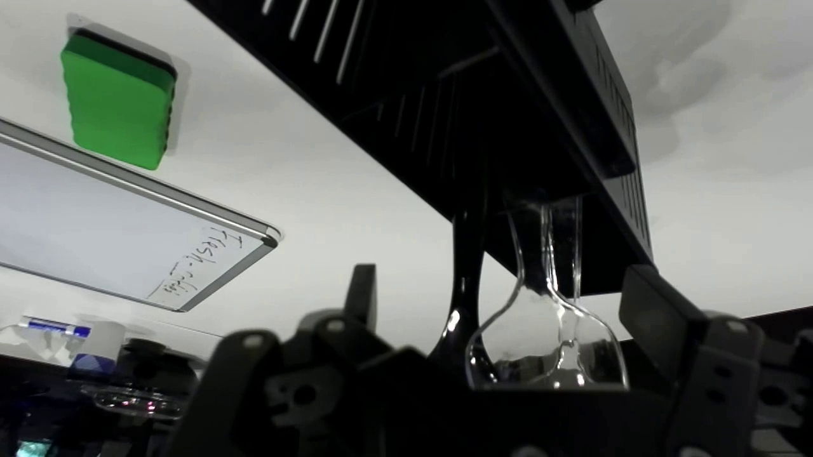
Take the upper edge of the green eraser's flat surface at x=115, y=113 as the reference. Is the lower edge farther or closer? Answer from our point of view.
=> Farther
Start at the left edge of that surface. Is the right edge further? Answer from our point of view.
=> Nope
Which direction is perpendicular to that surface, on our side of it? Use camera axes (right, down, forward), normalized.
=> [-0.08, 0.87, -0.49]
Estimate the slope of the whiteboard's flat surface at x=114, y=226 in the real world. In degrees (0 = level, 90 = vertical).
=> 1°
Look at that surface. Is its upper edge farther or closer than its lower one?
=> Closer
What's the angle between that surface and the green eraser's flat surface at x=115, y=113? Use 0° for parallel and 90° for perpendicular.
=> 2°
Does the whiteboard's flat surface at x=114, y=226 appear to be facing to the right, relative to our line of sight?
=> Nope
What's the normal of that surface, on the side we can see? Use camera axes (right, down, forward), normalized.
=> [-0.11, 0.87, -0.48]
